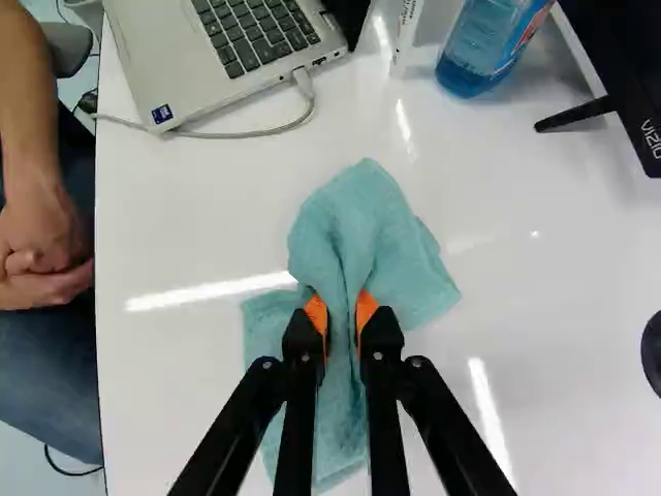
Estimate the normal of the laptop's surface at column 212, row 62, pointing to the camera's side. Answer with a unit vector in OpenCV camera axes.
x=-0.05, y=-0.22, z=-0.97
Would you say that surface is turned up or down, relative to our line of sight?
up
